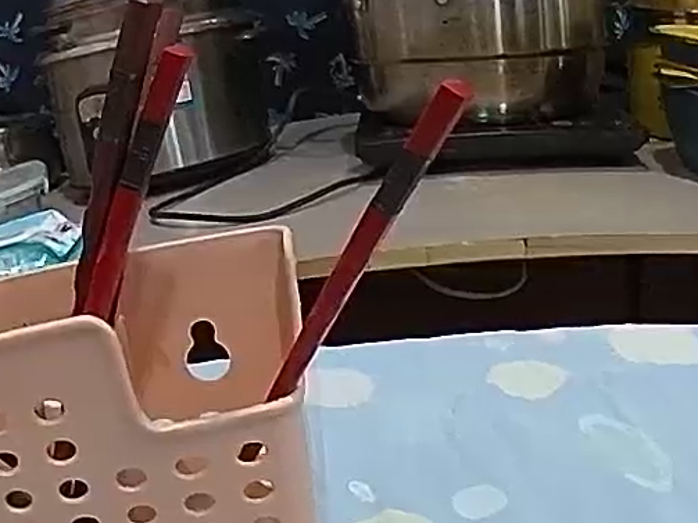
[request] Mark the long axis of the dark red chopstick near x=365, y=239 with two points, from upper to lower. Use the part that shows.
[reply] x=462, y=80 and x=274, y=403
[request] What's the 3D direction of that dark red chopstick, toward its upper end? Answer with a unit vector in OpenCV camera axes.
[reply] [0.39, -0.71, -0.58]
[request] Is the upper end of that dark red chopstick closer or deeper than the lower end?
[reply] closer
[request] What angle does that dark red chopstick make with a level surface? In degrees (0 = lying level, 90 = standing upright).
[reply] 54°
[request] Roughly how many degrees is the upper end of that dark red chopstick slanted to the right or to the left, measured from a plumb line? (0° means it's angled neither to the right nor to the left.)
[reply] 30° right
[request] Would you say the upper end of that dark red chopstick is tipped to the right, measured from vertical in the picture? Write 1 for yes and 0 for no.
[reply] 1
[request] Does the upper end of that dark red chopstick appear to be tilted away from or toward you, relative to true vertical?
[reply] toward
